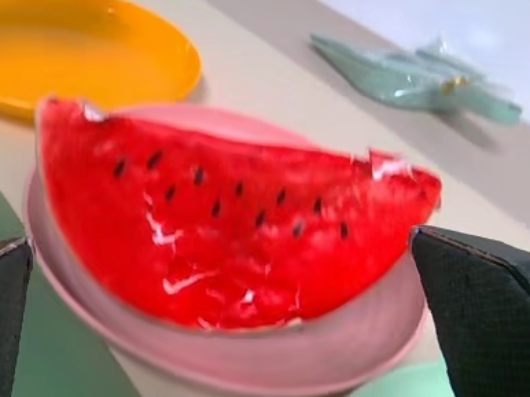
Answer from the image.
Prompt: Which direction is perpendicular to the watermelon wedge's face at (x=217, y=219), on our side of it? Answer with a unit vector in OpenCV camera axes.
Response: x=0.27, y=0.22, z=-0.94

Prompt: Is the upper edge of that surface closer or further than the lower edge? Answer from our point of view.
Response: closer

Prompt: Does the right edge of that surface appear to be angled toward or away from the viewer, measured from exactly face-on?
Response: away

